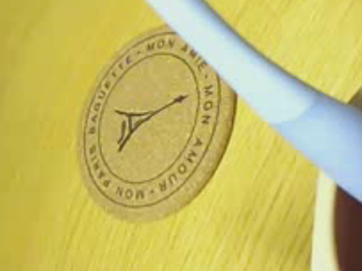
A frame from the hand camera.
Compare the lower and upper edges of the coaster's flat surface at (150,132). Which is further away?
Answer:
Upper.
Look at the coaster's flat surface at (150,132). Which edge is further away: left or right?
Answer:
Left.
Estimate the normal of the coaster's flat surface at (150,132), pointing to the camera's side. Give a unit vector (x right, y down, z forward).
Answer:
(-0.64, -0.24, -0.73)
